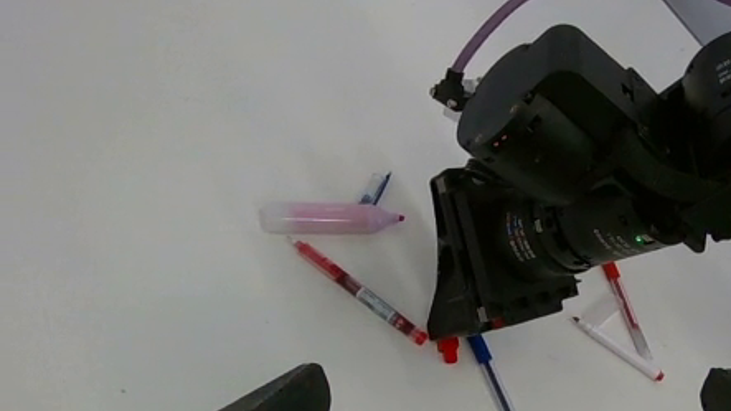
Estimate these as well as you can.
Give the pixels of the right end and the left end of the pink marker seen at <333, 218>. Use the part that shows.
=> <403, 218> and <260, 218>
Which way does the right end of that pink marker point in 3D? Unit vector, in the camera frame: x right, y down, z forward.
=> x=0.97, y=0.00, z=0.24
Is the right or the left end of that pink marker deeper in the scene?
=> right
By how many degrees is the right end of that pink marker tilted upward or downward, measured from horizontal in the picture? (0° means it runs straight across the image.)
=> 0°
